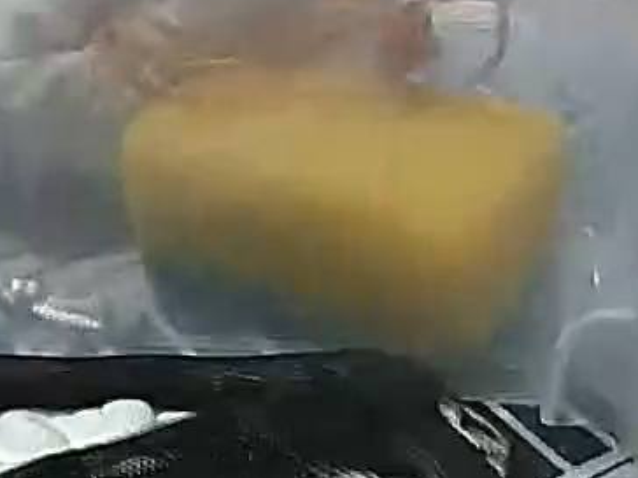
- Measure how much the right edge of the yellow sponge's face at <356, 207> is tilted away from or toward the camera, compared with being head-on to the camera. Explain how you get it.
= Normal (right, down, forward): [-0.14, 0.61, -0.78]
Result: Toward by 8 degrees.
